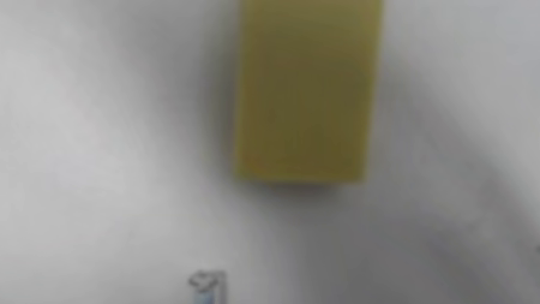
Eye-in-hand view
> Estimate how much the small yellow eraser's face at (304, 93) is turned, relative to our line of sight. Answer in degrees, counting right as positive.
7
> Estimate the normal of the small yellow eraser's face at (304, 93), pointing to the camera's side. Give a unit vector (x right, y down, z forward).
(0.07, 0.18, -0.98)
